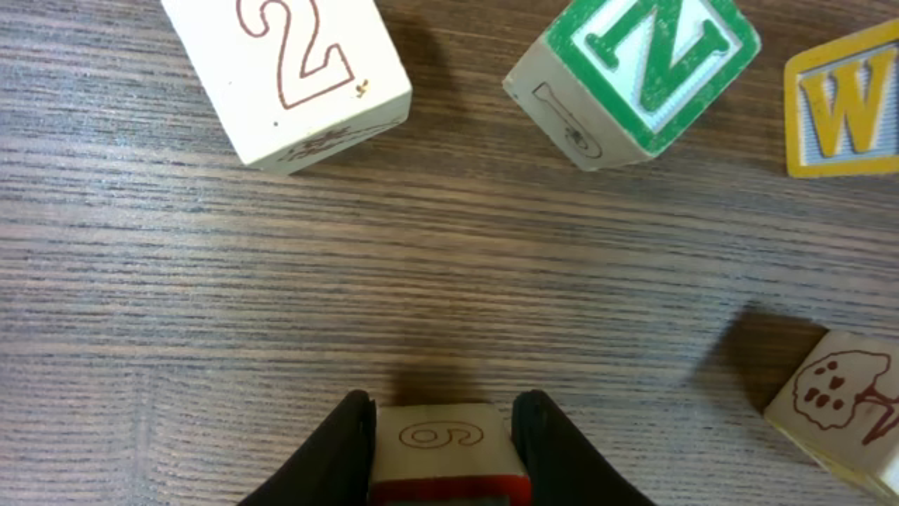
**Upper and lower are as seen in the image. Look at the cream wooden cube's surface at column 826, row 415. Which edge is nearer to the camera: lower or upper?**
the lower edge

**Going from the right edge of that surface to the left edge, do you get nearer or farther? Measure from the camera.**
farther

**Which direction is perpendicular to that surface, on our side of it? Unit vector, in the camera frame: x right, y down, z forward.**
(-0.79, -0.59, -0.14)

